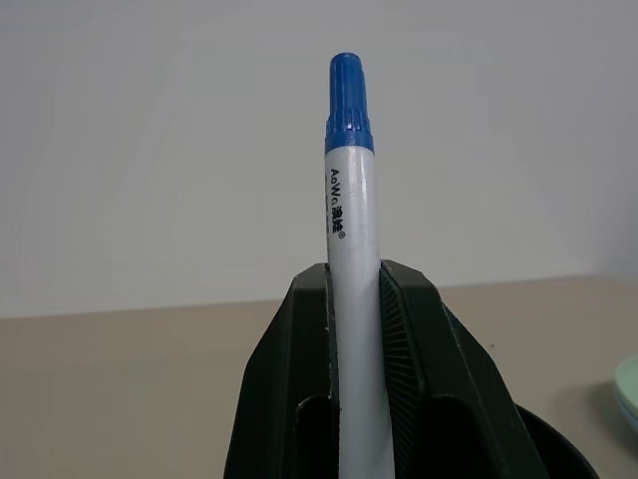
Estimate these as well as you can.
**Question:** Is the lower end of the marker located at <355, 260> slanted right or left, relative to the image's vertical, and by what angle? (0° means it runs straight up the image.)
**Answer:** 3 degrees right

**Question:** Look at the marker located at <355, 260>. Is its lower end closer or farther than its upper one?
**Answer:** closer

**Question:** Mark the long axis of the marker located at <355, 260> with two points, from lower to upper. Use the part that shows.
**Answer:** <364, 478> and <345, 53>

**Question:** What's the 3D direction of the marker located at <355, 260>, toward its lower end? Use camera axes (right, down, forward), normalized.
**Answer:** (0.02, 0.95, -0.30)

